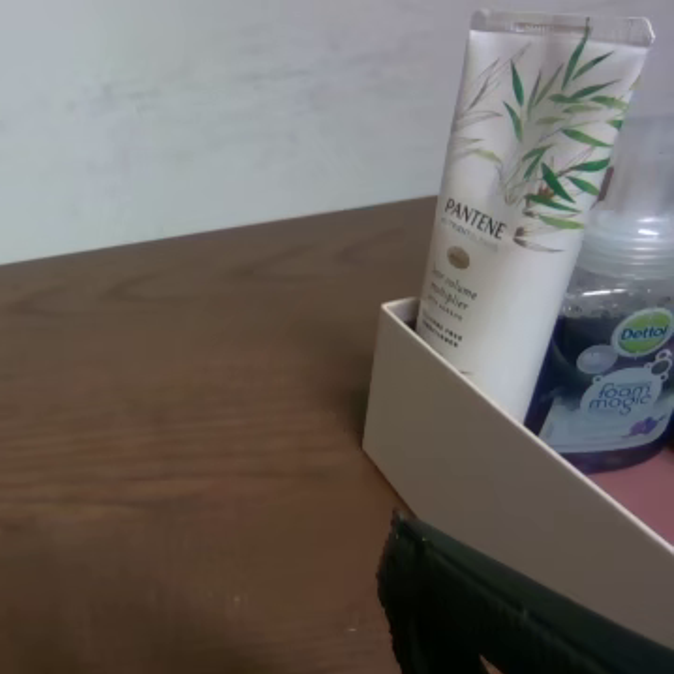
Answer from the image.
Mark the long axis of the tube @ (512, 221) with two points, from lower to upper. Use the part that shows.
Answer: (466, 408) and (566, 2)
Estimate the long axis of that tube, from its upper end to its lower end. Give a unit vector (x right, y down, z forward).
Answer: (-0.11, 0.90, 0.42)
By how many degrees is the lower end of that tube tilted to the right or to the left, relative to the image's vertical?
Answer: left by 14°
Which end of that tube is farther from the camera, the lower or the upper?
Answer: lower
